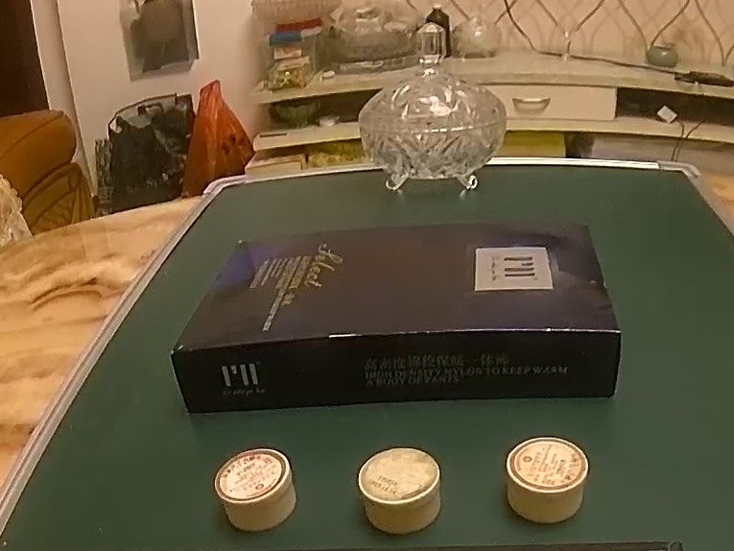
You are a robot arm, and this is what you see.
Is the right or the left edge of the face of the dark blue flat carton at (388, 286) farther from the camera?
Left
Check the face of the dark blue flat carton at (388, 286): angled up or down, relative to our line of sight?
Up
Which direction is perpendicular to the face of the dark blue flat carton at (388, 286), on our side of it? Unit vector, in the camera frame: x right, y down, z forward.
(-0.11, -0.89, -0.45)
